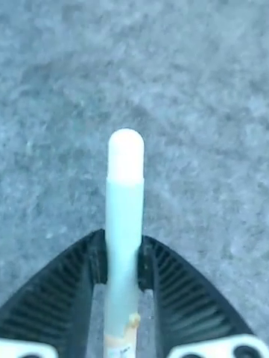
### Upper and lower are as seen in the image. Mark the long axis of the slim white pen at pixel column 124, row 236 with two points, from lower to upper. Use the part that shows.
column 121, row 357 and column 126, row 128

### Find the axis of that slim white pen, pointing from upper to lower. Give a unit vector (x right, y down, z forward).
x=-0.03, y=0.94, z=0.35

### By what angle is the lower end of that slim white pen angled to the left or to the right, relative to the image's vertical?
to the left by 1°

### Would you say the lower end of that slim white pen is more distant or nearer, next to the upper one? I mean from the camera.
more distant

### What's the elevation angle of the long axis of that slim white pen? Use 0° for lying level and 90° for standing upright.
23°

